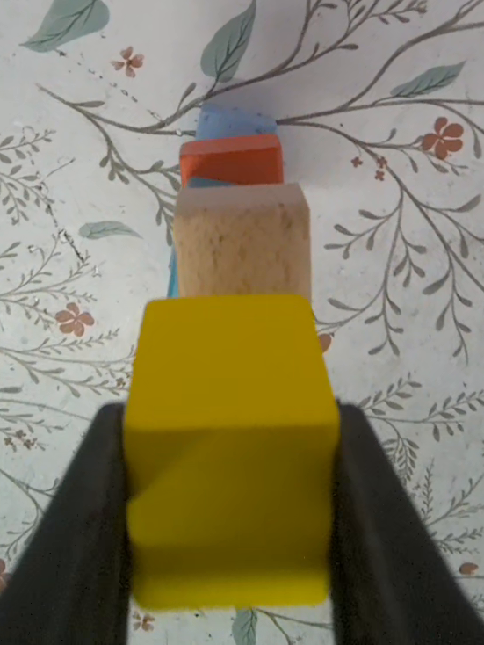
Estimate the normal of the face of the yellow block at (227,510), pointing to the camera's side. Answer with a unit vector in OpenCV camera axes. x=0.03, y=0.48, z=-0.88
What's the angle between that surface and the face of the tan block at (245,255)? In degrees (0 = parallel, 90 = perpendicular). 3°
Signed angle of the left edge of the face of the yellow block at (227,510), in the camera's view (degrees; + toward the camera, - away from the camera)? 1
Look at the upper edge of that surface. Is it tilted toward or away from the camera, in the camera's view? toward the camera
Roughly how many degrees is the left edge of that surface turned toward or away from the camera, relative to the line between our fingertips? 0°
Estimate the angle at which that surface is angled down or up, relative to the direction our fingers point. 17° up
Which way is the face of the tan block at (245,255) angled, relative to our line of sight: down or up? down
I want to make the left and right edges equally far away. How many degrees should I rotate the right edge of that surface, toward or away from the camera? 0°
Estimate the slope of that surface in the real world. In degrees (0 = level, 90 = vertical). 2°
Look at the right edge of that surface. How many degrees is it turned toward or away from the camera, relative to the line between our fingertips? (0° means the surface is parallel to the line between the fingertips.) 2° toward the camera
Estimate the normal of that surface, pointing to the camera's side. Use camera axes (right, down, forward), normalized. x=-0.01, y=0.50, z=-0.87
